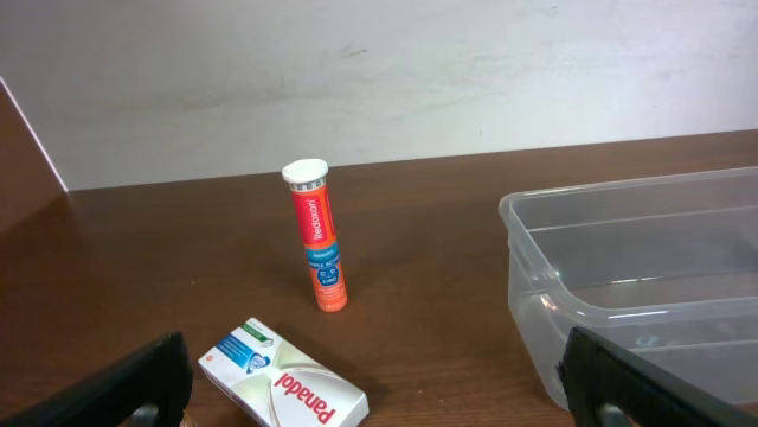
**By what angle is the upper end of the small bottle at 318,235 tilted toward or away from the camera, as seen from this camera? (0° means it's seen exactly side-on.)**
37 degrees toward

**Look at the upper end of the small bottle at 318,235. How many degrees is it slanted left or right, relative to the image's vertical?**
13 degrees left

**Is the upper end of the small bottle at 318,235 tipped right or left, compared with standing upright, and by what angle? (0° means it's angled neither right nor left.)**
0 degrees

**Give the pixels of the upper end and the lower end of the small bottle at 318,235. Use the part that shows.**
302,159 and 336,310

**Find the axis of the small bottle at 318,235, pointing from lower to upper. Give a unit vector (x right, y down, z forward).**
x=-0.09, y=-0.82, z=-0.56

